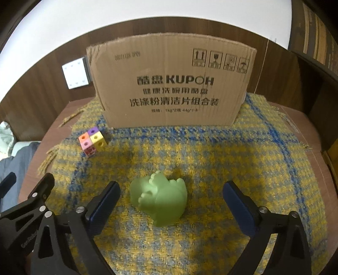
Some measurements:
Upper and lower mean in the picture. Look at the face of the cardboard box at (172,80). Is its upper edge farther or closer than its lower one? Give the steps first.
Normal (right, down, forward): [0.03, 0.74, -0.67]
Result: closer

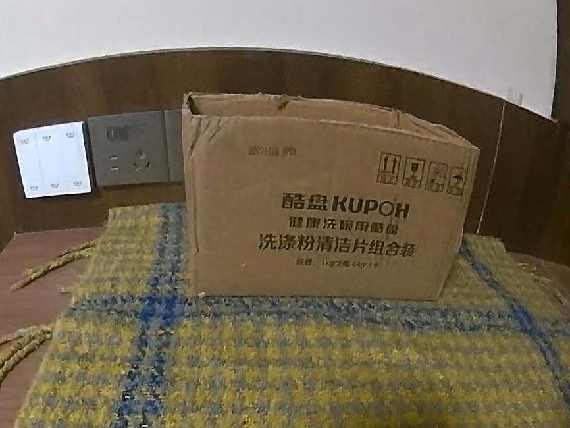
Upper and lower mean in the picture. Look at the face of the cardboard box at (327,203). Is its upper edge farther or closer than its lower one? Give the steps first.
Normal (right, down, forward): [0.17, 0.40, -0.90]
Result: closer

